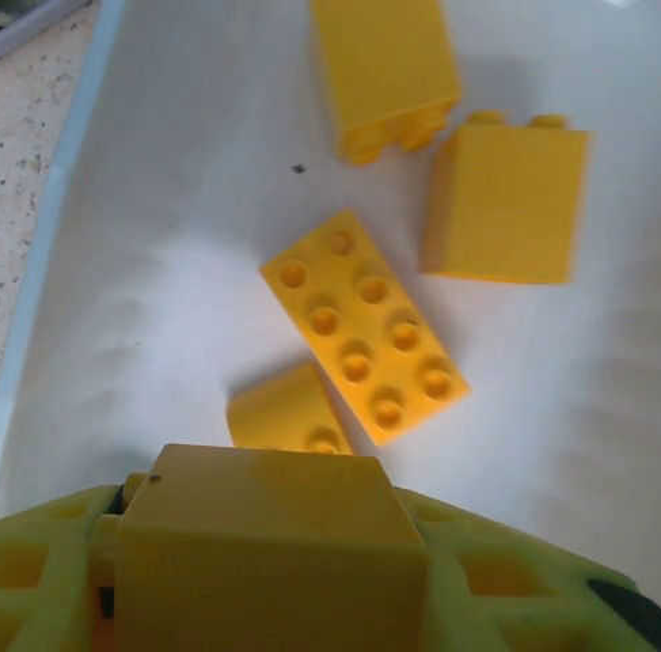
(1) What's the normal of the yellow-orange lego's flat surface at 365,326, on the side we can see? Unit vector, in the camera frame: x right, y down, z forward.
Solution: x=0.01, y=0.06, z=-1.00
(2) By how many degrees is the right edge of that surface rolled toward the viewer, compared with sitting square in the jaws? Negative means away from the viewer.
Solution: 7
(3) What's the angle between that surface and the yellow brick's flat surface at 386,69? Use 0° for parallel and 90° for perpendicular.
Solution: 1 degree
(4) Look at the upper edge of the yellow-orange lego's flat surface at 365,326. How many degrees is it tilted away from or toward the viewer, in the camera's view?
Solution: 4 degrees toward
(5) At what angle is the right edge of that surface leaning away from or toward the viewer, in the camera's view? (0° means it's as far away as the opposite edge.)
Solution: 4 degrees away
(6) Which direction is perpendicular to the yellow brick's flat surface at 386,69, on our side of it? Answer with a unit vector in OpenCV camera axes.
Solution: x=-0.01, y=0.07, z=-1.00
